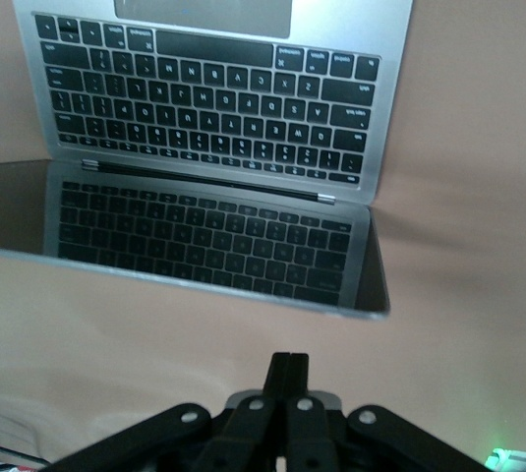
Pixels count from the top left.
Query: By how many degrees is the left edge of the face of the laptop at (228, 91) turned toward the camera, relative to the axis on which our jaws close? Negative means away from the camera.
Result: -8
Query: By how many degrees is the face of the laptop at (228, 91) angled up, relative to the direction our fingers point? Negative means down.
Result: -20
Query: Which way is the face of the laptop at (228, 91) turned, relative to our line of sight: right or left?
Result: Left.
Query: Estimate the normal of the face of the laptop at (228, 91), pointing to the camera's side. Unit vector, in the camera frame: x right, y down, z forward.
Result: (-0.25, 0.44, -0.86)
